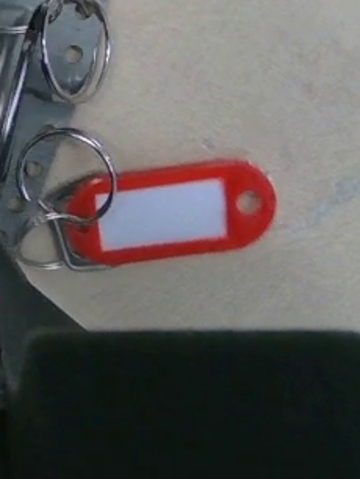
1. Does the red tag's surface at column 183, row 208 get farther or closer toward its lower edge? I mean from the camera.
farther
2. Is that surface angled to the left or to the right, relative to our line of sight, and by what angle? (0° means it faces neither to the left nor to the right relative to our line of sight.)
right by 15 deg
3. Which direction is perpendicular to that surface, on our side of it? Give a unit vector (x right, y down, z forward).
(0.23, 0.47, -0.85)
